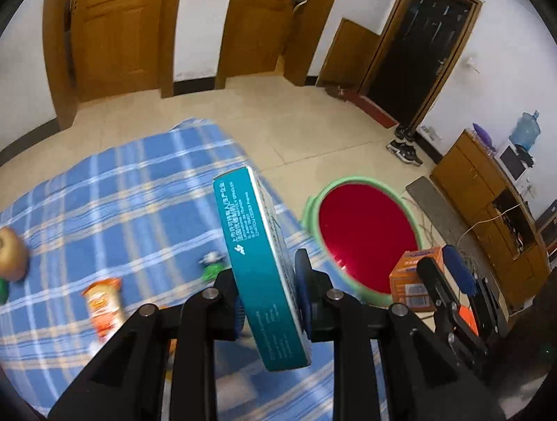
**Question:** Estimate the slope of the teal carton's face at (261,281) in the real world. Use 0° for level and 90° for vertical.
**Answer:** 35 deg

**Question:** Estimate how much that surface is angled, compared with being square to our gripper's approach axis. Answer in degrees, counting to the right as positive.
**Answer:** -14

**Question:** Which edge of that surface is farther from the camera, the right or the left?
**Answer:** left

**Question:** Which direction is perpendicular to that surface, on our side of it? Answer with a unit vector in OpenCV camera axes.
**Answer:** (-0.18, -0.18, -0.97)

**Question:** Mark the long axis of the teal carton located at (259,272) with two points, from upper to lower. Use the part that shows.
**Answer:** (231,169) and (293,370)

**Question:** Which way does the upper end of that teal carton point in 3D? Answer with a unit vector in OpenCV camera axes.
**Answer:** (-0.29, -0.93, 0.23)

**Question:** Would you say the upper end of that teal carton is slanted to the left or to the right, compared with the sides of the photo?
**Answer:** left

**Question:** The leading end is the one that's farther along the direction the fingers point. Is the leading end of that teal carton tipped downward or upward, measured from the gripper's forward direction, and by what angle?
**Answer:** 57 deg up

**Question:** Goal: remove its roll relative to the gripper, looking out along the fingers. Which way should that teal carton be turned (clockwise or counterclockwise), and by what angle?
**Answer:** turn it 20 deg CW

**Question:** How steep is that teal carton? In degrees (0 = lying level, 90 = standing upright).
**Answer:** 15 deg

